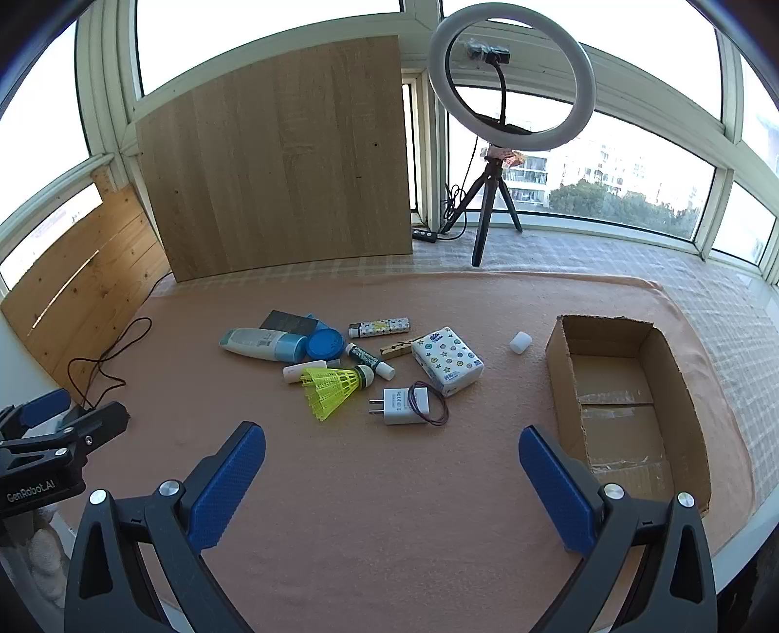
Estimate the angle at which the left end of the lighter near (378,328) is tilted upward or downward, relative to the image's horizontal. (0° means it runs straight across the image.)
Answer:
7 deg downward
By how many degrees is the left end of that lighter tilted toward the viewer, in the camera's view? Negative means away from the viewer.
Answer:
-2
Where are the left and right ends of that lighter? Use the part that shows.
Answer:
(348,332) and (409,324)
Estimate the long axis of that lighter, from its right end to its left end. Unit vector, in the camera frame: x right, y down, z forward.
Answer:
[-0.99, 0.12, 0.00]
